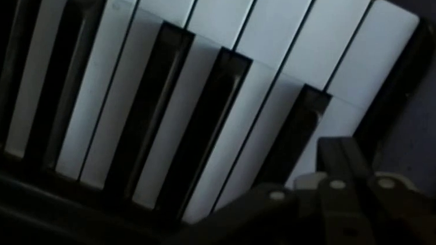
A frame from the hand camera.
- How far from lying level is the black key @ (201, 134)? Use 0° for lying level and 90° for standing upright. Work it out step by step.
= Ends: upper (235, 52); lower (165, 218)
Axis, lower to upper (right, down, forward): (0.36, -0.84, -0.40)
Up: (-0.12, 0.37, -0.92)
Result: 1°.
